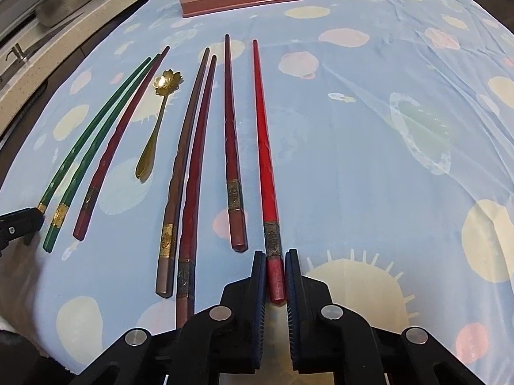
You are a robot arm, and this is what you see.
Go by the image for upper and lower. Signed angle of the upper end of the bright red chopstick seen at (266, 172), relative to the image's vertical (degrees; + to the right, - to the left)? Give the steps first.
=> Ends: upper (255, 39); lower (278, 304)
Result: -5
